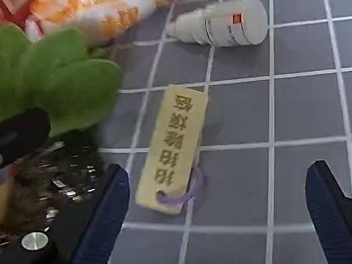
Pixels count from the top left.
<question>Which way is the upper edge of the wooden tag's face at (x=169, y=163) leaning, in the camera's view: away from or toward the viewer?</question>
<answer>Away from the viewer</answer>
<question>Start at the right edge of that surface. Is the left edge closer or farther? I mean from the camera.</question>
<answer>Farther</answer>
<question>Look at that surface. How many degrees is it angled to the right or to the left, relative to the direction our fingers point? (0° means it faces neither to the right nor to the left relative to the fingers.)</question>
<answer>4° to the left</answer>
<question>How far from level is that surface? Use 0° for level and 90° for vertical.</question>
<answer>19°</answer>
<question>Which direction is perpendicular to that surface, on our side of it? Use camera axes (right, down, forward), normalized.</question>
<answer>[-0.15, -0.31, -0.94]</answer>
